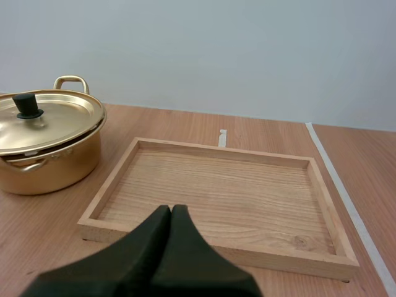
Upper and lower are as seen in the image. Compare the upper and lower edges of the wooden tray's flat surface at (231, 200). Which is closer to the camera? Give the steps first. Normal (right, down, forward): (0.04, -0.81, -0.58)
Result: Lower
